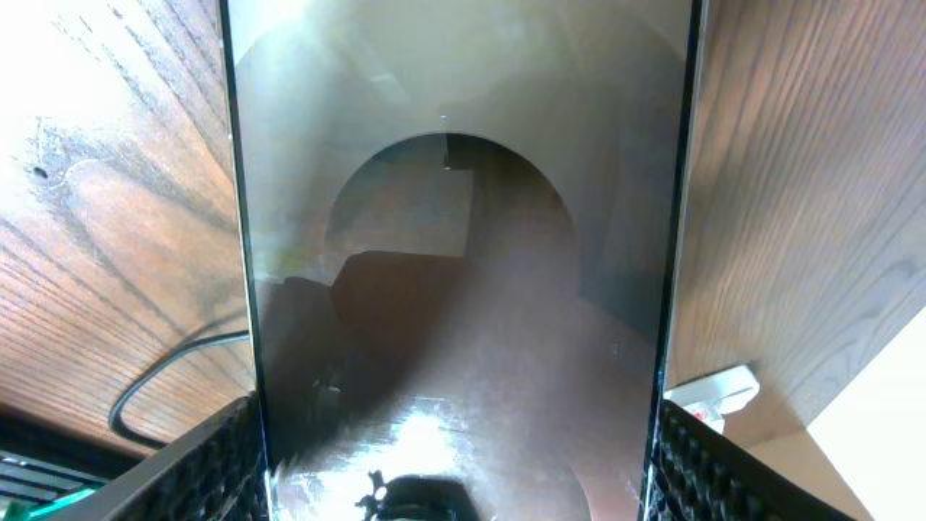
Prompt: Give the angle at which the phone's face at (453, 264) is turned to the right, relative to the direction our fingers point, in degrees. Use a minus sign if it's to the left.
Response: 0

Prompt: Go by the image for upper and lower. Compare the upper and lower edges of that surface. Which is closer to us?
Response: upper

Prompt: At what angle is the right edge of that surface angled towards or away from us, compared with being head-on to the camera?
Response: 1 degree towards

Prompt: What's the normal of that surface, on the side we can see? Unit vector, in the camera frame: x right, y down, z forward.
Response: (0.00, 0.24, -0.97)

